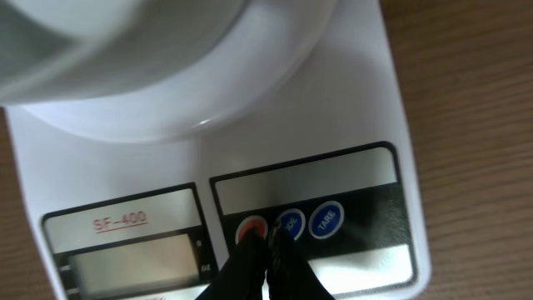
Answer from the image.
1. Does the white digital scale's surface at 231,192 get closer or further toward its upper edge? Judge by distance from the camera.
Closer.
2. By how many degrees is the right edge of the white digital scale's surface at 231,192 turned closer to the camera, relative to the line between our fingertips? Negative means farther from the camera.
5
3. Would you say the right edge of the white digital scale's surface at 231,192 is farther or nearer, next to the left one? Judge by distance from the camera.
Nearer.
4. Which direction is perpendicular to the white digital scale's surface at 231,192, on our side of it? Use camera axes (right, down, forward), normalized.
x=-0.09, y=0.11, z=-0.99
